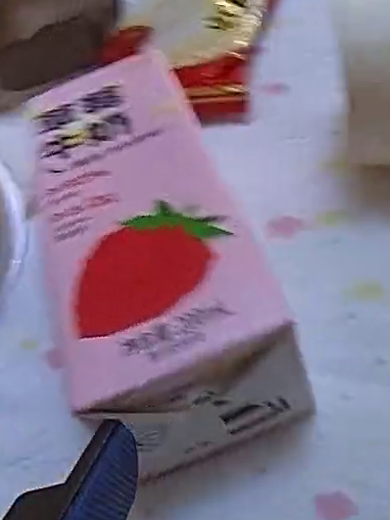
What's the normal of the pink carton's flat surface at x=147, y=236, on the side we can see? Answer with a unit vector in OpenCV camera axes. (-0.27, -0.60, -0.75)
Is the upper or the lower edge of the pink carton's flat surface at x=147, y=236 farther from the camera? upper
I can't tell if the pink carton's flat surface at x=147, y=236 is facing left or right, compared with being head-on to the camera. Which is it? left
